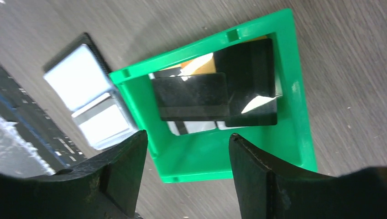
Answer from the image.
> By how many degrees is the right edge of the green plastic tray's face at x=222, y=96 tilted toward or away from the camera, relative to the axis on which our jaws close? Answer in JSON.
{"direction": "toward", "degrees": 19}
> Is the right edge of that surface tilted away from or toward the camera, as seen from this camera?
toward
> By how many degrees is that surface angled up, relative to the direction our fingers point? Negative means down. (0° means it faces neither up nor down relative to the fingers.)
23
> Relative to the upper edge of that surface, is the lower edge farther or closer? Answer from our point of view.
farther
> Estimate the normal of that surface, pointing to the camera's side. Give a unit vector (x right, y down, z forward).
[-0.31, 0.42, -0.85]
